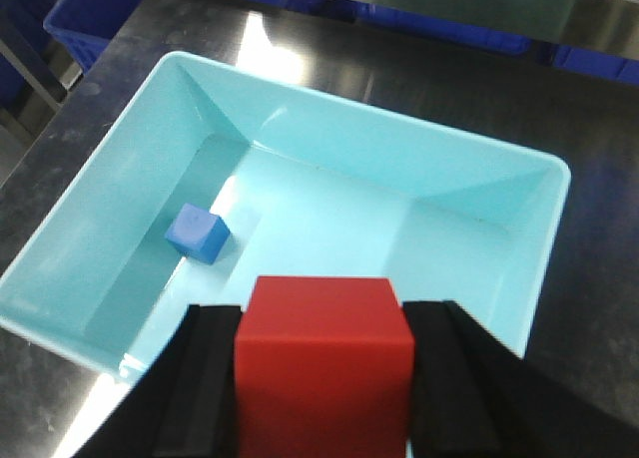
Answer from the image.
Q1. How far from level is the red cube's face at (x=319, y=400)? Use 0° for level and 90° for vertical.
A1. 46°.

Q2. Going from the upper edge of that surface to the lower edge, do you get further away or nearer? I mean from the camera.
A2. Further away.

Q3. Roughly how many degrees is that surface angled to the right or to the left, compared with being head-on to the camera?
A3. Right by 4°.

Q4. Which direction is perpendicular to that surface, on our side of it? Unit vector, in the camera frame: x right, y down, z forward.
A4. x=0.06, y=0.34, z=-0.94

